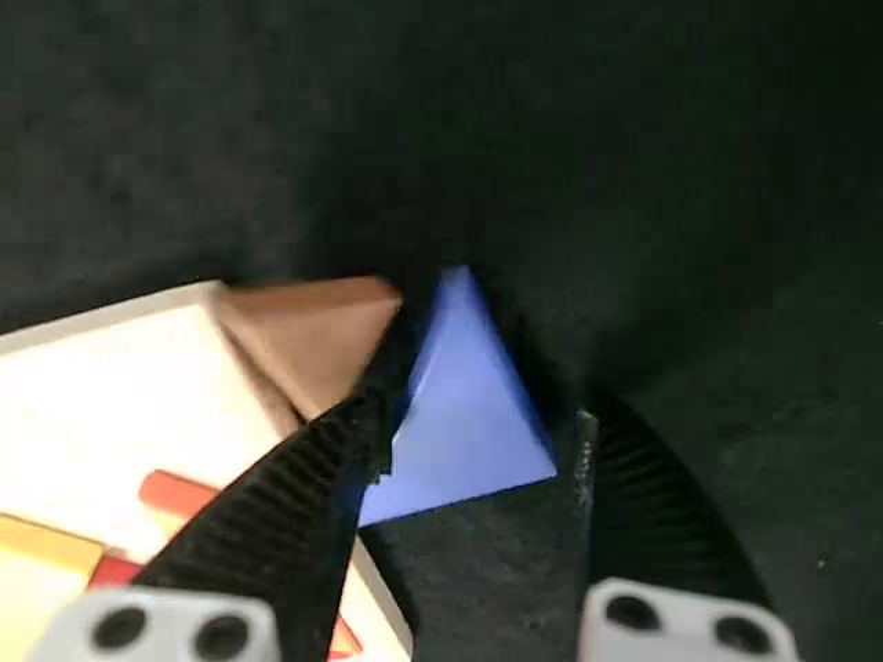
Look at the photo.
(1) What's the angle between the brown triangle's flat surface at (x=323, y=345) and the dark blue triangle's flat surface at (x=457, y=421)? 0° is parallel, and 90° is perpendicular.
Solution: 20°
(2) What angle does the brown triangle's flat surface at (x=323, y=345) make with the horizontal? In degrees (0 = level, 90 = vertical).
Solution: 19°
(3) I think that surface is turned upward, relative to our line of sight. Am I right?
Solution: no
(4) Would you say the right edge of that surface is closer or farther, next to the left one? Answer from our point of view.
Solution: farther
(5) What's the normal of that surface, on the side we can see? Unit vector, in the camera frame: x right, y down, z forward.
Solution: x=0.30, y=0.63, z=-0.71
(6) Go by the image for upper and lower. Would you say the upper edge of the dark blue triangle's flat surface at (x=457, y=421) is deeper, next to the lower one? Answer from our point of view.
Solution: no
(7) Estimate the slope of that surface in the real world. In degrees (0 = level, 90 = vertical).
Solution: 2°
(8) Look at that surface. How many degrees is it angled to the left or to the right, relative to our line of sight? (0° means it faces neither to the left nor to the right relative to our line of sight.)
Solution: 0°
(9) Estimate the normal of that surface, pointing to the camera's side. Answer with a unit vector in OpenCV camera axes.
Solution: x=-0.02, y=0.54, z=-0.84
